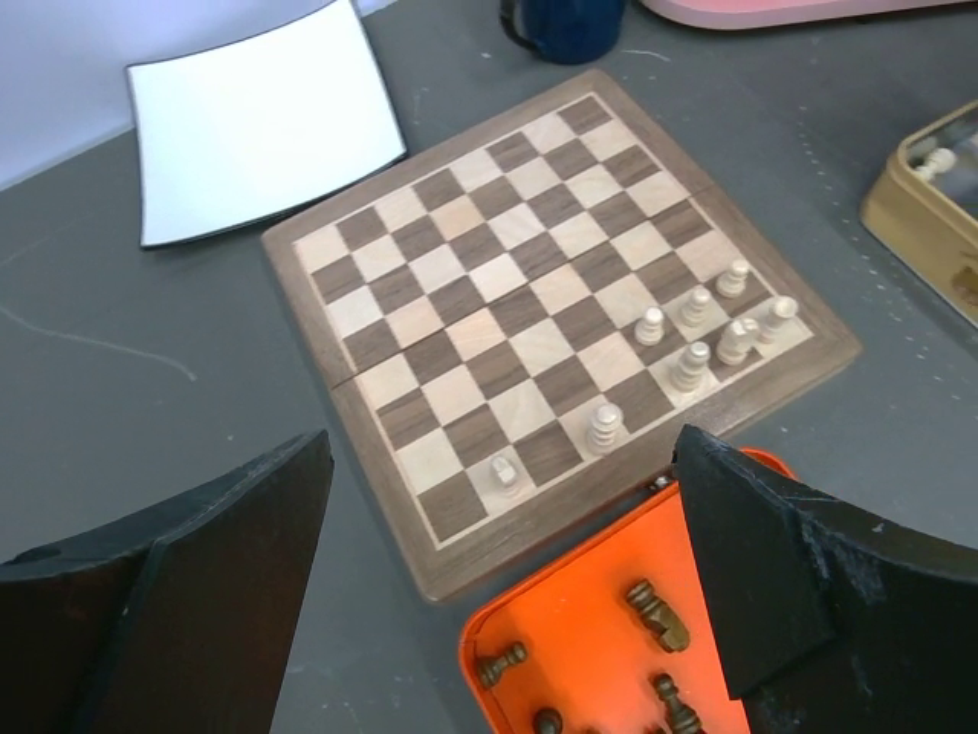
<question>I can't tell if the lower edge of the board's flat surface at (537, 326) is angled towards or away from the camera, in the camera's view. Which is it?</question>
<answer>towards</answer>
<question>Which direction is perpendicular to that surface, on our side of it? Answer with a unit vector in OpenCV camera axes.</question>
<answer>(-0.13, -0.41, -0.91)</answer>
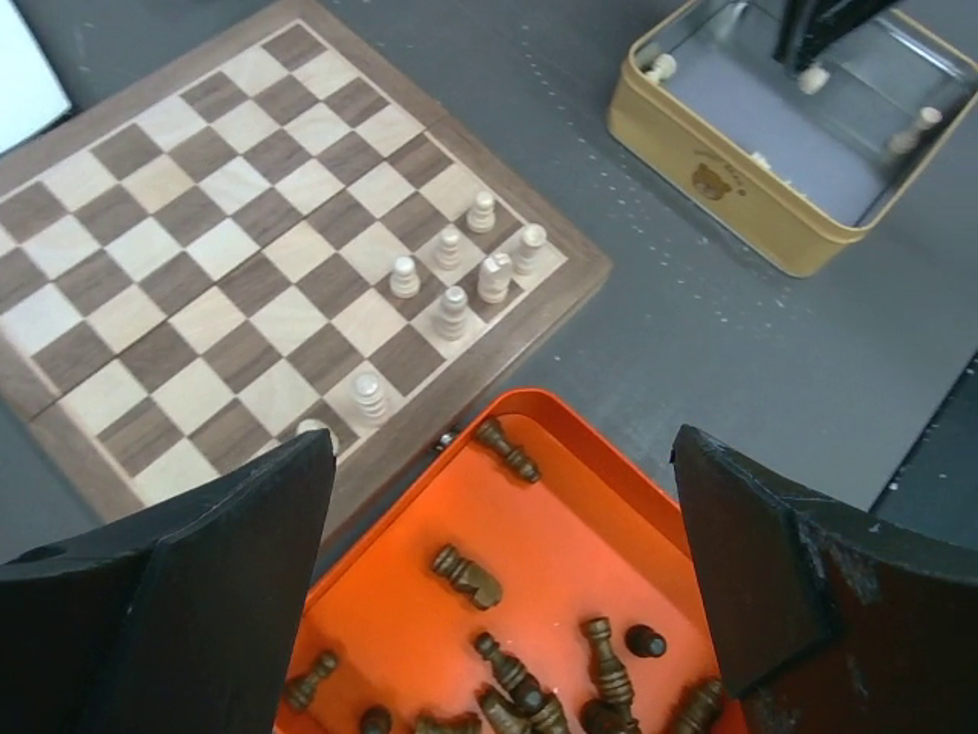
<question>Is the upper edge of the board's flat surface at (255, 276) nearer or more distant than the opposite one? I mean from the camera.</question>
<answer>more distant</answer>
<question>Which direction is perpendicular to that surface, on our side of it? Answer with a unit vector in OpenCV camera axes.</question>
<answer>(0.09, -0.33, -0.94)</answer>
